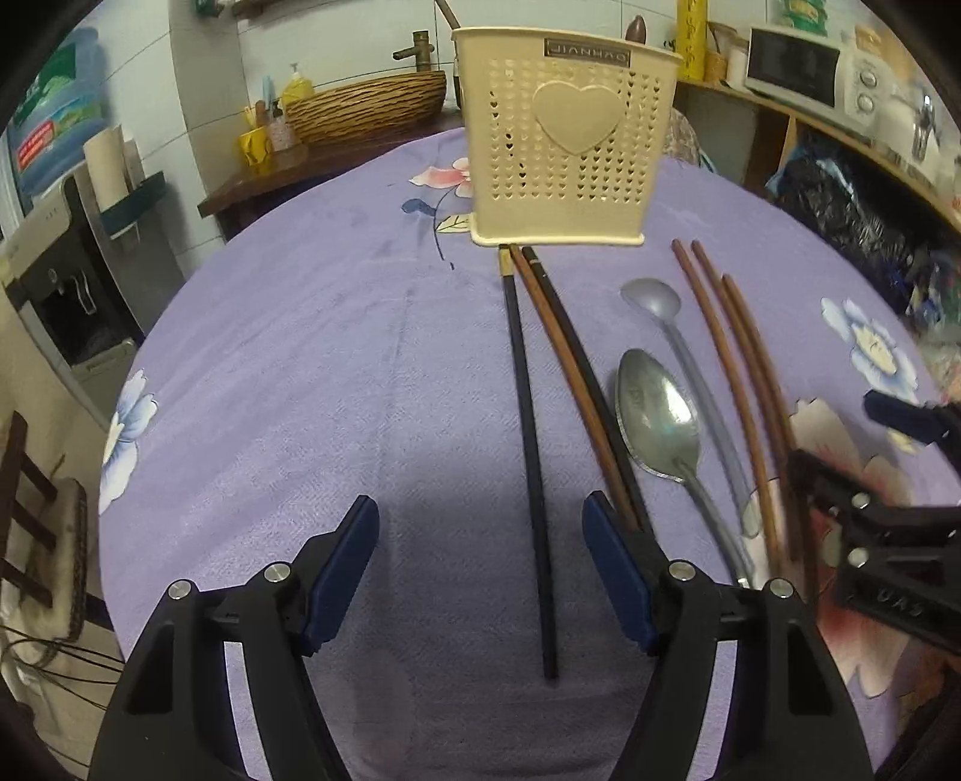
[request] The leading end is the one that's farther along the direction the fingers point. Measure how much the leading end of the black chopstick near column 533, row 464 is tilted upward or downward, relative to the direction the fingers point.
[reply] upward by 37°
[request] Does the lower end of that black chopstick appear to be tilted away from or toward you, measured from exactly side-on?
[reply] toward me
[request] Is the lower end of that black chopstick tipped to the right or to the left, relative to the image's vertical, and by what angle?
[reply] to the right by 6°
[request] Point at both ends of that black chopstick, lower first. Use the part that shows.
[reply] column 551, row 680 and column 502, row 246
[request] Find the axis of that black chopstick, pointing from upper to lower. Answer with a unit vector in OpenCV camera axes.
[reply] (0.03, 0.77, -0.63)
